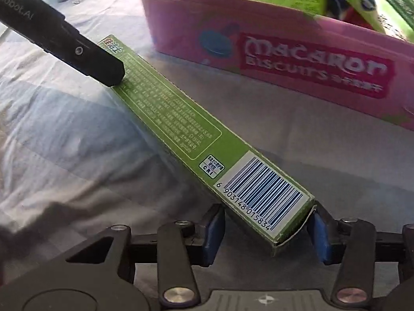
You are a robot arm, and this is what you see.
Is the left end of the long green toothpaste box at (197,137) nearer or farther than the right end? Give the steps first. Ends: left (100,41); right (299,229)
Axis, right to left (right, down, forward): [-0.66, -0.62, 0.42]
Result: Farther
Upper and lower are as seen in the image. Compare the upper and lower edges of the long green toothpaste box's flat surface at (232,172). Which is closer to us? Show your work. Normal (right, down, forward): [-0.18, -0.43, -0.88]
Result: Lower
